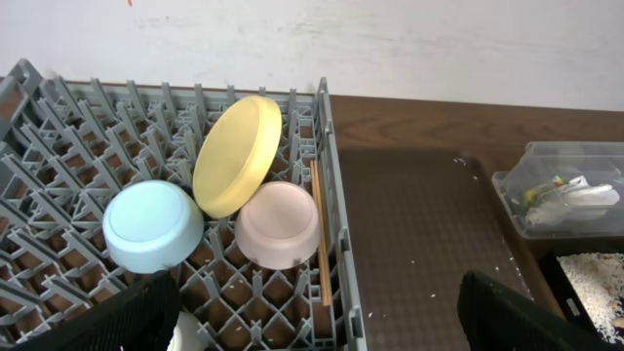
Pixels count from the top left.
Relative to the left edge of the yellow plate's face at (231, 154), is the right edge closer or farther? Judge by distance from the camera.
Closer

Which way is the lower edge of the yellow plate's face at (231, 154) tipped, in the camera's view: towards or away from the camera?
Towards

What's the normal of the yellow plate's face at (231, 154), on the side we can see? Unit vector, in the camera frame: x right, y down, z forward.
x=-0.67, y=-0.37, z=-0.64

